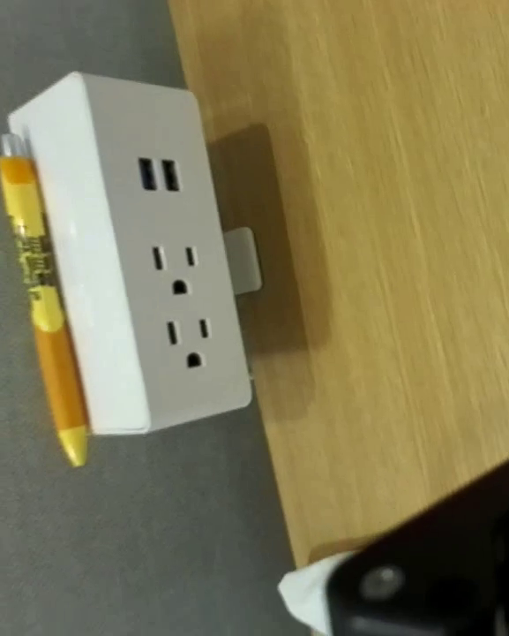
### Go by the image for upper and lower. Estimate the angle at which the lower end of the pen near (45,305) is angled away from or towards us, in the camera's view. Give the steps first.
Ends: lower (79,466); upper (10,133)
Axis, upper to lower (right, down, forward): x=0.17, y=0.98, z=-0.06
Result: 7 deg towards us

